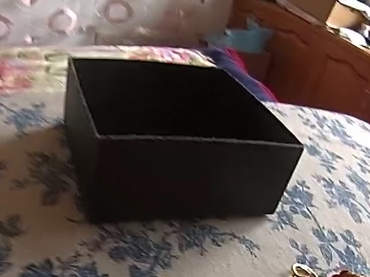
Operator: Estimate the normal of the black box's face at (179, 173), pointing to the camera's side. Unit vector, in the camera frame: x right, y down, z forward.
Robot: x=0.33, y=0.51, z=-0.79
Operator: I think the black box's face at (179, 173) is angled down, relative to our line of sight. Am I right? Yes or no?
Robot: Yes
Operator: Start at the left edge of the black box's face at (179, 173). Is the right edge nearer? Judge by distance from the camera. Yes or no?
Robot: No
